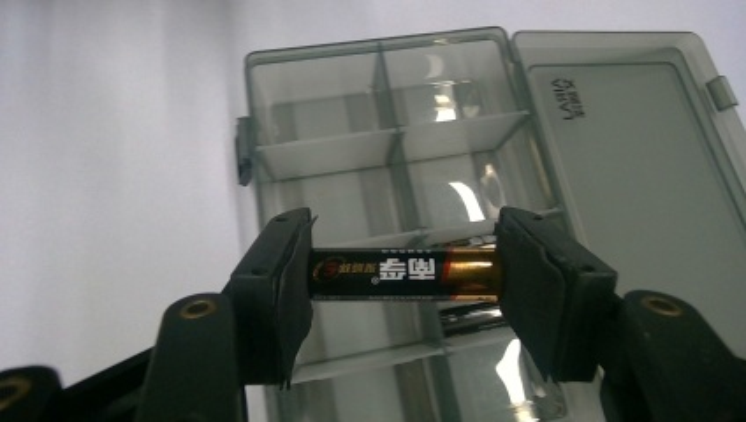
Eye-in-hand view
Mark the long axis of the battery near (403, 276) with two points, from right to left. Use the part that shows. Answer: (501, 276) and (309, 275)
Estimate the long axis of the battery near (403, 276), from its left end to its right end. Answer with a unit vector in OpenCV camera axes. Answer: [1.00, 0.01, 0.01]
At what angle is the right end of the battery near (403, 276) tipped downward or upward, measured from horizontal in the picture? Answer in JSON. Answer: {"direction": "none", "degrees": 0}
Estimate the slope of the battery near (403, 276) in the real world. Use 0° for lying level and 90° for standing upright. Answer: 3°
